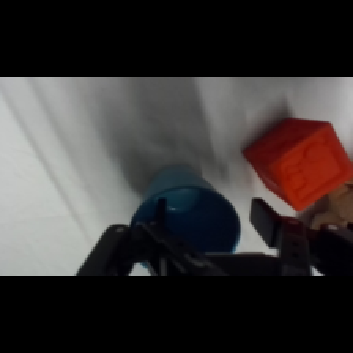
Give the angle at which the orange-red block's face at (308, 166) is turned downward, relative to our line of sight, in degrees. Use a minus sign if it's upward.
19
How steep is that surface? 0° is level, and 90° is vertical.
1°
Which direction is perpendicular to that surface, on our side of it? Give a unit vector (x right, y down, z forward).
[0.04, 0.31, -0.95]
